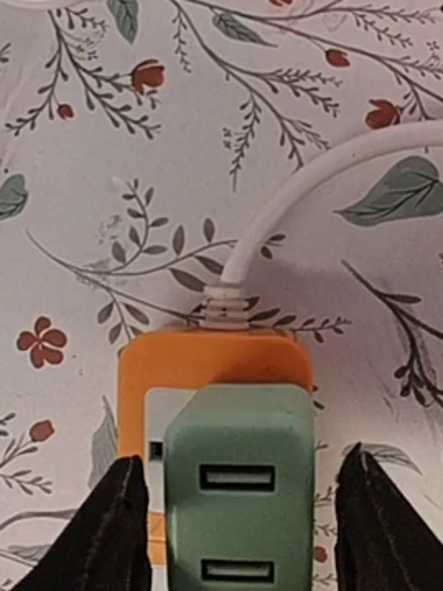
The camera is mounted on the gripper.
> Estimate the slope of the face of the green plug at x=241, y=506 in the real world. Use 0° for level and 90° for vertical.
1 degree
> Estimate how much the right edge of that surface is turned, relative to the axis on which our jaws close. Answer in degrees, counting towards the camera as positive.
5
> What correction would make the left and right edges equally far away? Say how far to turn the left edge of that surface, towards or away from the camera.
turn it 6 degrees towards the camera
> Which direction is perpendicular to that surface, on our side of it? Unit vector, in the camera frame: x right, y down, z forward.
[-0.13, -0.02, -0.99]
